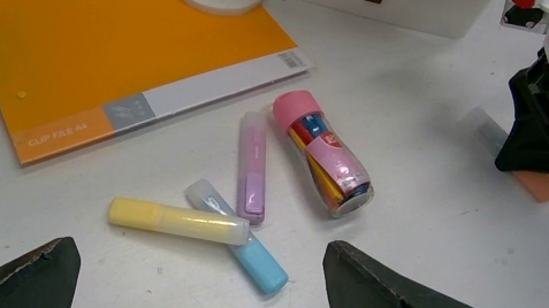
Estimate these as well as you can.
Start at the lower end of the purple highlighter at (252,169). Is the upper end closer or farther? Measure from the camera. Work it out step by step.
Ends: upper (253,113); lower (250,224)
Axis, lower to upper (right, down, forward): (0.00, -0.81, 0.59)
Result: farther
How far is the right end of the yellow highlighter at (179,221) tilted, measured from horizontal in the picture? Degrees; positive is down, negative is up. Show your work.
Ends: right (249,234); left (109,208)
Result: 11
